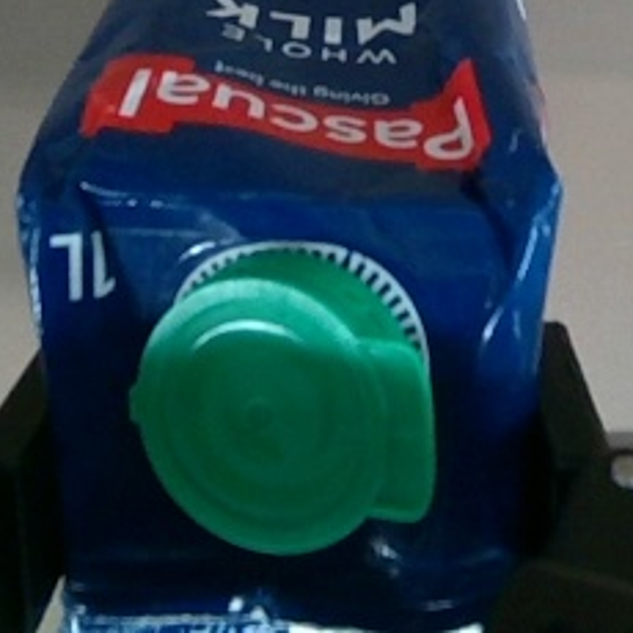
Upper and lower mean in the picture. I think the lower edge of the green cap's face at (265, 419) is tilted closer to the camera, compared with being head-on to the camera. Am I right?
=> no
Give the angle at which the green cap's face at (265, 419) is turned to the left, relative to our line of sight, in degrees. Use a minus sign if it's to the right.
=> 12
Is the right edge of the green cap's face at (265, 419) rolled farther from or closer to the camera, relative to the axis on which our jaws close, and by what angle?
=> 6° closer
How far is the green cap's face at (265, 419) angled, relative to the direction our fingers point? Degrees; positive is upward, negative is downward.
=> -1
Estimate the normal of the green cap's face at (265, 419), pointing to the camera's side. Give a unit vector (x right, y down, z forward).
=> [-0.14, 0.42, -0.89]
